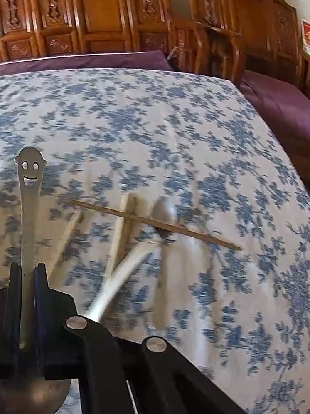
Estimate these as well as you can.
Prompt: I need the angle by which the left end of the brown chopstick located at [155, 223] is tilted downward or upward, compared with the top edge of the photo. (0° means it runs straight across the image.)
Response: 16 degrees upward

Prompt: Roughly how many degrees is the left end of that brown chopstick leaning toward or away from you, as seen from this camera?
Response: 1 degree toward me

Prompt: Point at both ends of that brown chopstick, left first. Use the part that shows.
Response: [66, 199] and [241, 248]

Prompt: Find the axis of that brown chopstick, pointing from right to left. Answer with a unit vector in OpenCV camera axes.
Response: x=-0.97, y=-0.24, z=0.00

